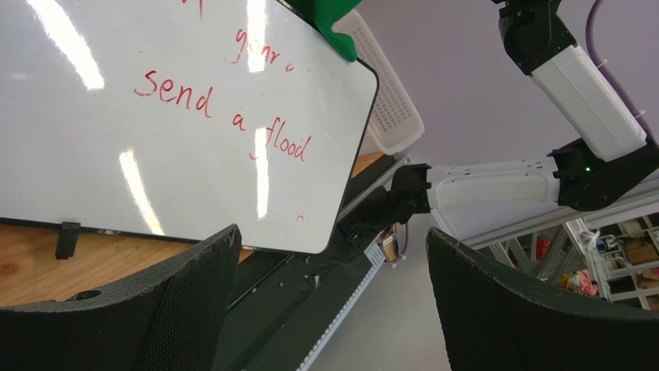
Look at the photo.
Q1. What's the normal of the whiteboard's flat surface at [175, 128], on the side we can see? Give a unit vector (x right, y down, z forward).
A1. (0.64, 0.20, -0.74)

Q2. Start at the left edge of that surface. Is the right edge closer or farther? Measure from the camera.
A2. farther

